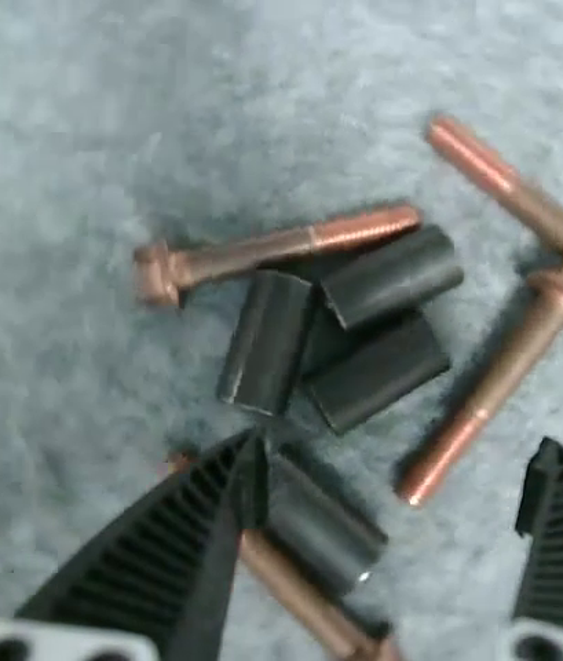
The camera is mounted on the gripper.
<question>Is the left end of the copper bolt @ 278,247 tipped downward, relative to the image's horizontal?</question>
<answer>yep</answer>
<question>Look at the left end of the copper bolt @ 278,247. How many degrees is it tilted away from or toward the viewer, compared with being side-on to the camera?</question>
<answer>toward the viewer by 7 degrees</answer>
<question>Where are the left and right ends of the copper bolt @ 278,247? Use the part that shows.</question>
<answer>136,281 and 419,214</answer>
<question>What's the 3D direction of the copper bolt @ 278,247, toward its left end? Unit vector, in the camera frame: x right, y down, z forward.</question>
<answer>[-0.96, 0.25, -0.09]</answer>
